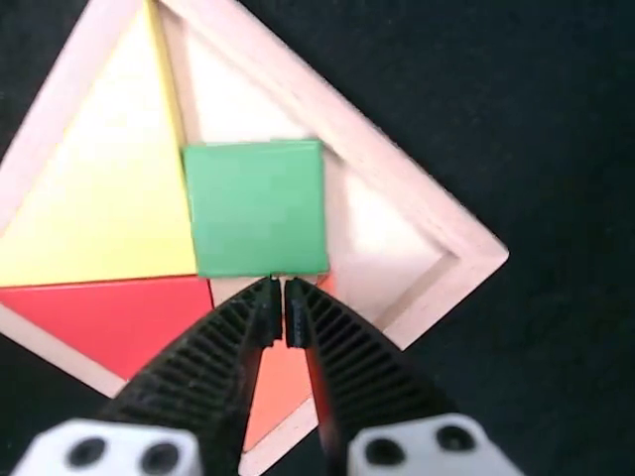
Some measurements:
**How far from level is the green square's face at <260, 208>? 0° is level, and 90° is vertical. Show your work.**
Normal (right, down, forward): (-0.02, 0.40, -0.92)
Up: (-0.01, 0.40, -0.92)
Result: 1°

